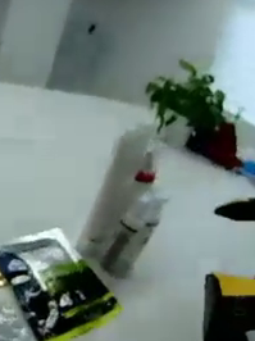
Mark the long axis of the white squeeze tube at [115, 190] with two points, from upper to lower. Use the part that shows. [142, 122] and [85, 257]
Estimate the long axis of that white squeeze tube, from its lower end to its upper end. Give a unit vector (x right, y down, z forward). (0.36, -0.89, -0.29)
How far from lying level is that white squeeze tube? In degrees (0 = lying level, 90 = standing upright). 85 deg
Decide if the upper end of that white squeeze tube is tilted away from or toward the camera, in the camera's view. Toward
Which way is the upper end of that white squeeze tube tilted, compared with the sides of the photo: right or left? Right
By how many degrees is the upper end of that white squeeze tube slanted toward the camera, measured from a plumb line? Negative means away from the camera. -5
